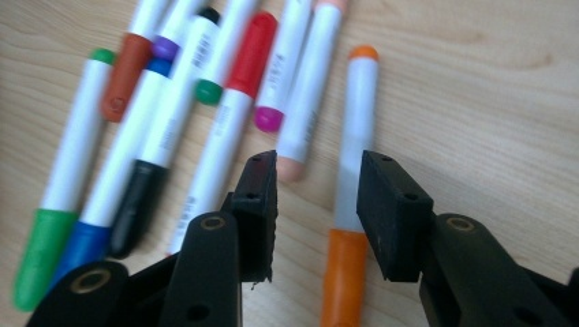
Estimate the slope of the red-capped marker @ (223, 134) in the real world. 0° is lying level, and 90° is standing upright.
0°
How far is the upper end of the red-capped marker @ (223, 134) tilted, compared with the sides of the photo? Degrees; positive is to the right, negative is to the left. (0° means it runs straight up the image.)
20
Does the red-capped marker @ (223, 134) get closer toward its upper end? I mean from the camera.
Nope
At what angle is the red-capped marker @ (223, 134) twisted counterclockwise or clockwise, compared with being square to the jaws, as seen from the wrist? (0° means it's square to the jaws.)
19° CW
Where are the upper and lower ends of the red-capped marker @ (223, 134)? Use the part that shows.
(268, 13) and (180, 255)
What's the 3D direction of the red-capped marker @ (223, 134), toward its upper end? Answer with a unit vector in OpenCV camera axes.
[0.30, -0.94, 0.16]
